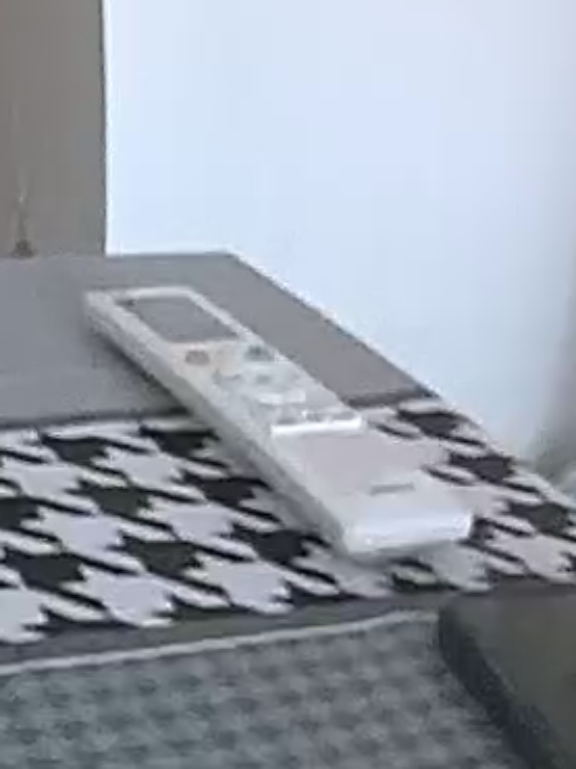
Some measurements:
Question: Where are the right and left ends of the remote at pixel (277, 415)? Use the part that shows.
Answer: (449, 561) and (96, 281)

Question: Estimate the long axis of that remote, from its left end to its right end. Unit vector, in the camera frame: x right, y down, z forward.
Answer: [0.54, 0.37, -0.75]

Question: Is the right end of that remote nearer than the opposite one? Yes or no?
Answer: Yes.

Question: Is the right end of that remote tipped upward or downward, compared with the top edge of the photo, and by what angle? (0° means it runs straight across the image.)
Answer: Downward by 38°.

